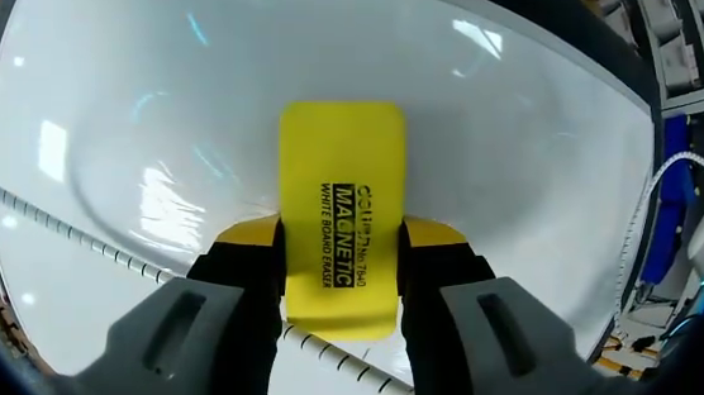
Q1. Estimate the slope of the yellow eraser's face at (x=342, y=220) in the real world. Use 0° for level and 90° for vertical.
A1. 5°

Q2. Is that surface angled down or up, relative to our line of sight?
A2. Down

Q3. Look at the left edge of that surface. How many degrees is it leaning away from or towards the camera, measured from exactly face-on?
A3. Towards by 2°

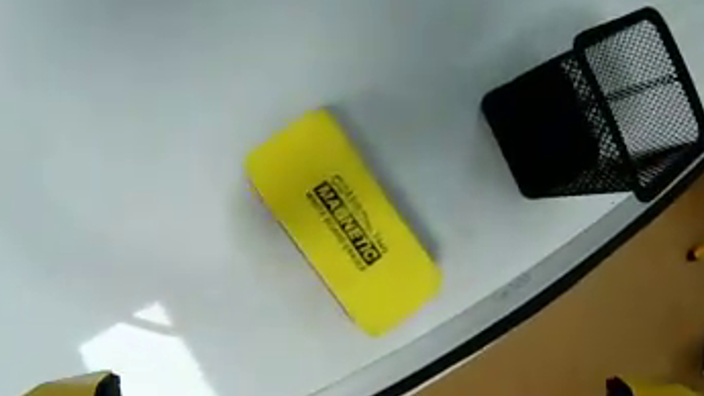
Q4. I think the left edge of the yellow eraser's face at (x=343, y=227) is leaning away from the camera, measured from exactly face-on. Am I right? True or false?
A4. False

